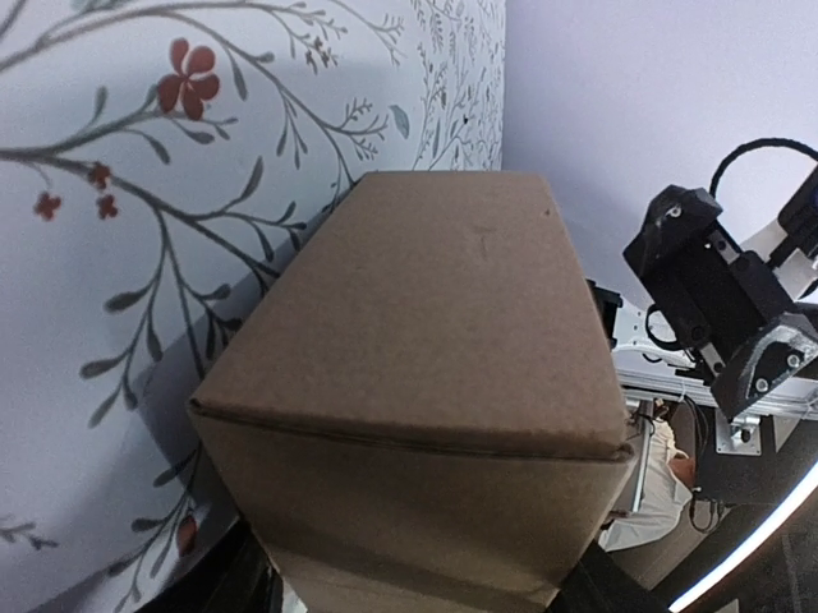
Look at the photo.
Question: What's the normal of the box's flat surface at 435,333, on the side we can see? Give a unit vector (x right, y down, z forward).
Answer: (-0.04, -0.82, -0.57)

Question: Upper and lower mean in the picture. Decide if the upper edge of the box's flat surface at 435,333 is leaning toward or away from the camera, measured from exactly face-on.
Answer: away from the camera

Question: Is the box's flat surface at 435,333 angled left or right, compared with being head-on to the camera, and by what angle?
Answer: 0 degrees

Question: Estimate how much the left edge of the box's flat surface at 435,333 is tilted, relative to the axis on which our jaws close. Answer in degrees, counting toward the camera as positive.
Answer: -2

